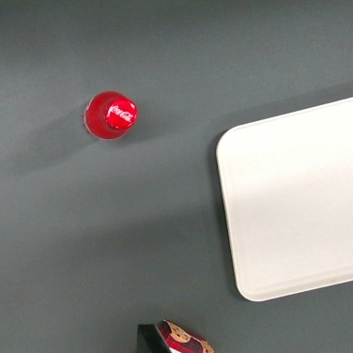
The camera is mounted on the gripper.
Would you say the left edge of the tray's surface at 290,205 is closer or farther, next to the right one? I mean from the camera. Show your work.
Normal (right, down, forward): [0.34, 0.13, -0.93]
Result: closer
